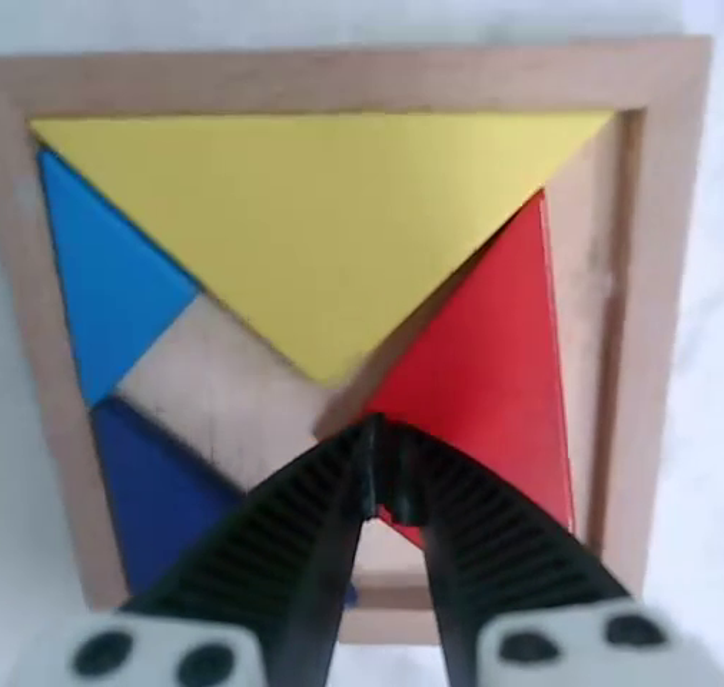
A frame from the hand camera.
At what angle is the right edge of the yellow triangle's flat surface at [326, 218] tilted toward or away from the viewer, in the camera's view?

12 deg toward the viewer

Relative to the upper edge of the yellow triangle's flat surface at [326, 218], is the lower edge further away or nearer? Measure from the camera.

Further away

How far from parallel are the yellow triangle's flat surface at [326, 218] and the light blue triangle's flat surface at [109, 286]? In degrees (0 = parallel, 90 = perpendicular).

0 deg

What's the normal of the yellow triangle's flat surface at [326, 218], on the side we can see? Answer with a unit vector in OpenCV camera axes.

(-0.15, 0.36, -0.92)

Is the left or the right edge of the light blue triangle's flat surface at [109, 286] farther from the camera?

The left edge

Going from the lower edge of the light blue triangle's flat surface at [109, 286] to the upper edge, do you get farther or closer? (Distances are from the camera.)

Closer

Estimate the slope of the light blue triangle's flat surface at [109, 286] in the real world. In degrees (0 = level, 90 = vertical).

1 deg

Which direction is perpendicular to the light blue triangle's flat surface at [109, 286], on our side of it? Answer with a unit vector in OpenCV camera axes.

(-0.15, 0.36, -0.92)

